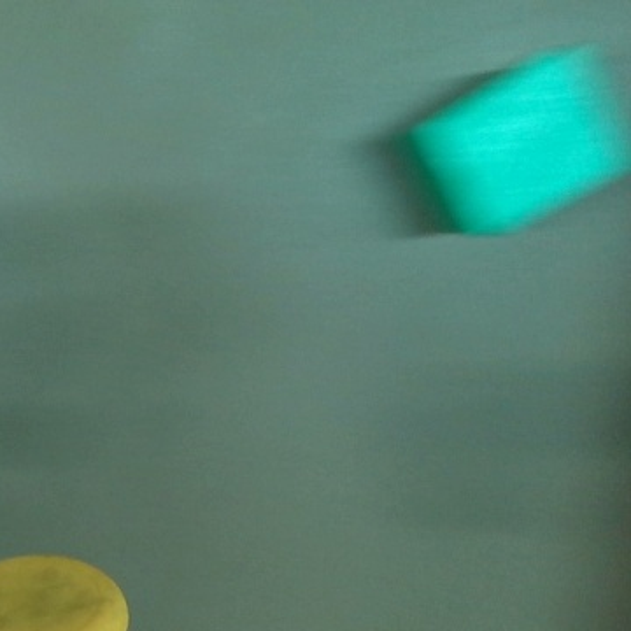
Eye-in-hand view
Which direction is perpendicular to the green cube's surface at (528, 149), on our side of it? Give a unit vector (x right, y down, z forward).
x=0.07, y=0.18, z=-0.98
